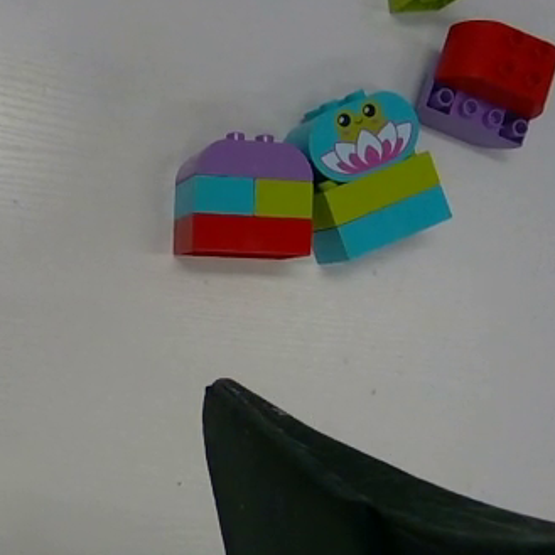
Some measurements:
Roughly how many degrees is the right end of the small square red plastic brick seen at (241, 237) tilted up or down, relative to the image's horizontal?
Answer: 2° down
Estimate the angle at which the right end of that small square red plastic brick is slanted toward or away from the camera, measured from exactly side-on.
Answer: 23° away
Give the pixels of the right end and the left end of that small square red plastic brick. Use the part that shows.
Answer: (311, 239) and (174, 235)
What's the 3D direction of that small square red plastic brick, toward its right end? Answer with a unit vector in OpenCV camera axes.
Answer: (0.90, 0.03, 0.43)
